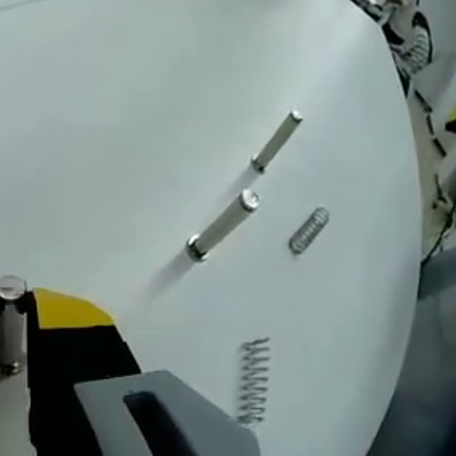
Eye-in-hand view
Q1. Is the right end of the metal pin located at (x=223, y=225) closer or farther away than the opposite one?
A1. closer

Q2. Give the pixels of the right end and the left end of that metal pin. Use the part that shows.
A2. (x=254, y=193) and (x=190, y=255)

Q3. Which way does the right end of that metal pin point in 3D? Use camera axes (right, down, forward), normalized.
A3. x=0.53, y=-0.46, z=-0.71

